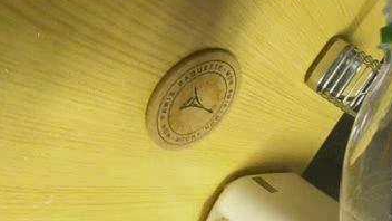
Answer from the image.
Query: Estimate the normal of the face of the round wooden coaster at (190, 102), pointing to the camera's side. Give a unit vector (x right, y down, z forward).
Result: (0.62, 0.48, -0.62)
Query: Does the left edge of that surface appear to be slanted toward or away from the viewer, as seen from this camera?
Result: Toward
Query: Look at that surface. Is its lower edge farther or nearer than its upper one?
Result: Farther
